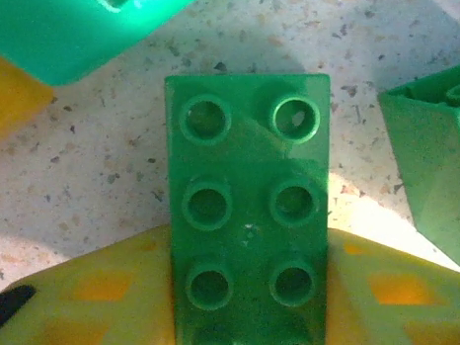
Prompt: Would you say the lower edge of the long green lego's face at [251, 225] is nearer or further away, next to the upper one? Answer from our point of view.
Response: Further away.

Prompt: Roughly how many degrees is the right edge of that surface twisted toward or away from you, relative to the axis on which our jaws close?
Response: 5° away.

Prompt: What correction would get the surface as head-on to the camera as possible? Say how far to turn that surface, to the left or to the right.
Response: Turn it 5° left.

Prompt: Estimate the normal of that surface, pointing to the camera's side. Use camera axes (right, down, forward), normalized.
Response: [0.03, 0.27, -0.96]

